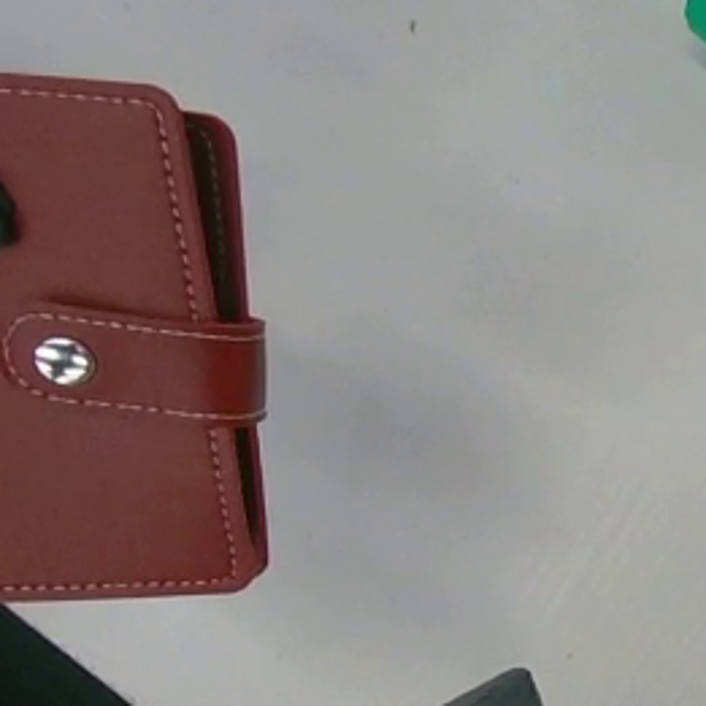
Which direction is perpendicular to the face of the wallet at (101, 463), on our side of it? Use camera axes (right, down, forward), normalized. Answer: x=-0.14, y=0.15, z=-0.98
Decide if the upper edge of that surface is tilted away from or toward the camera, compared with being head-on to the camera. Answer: Toward the camera
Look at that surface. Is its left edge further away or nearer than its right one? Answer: Further away
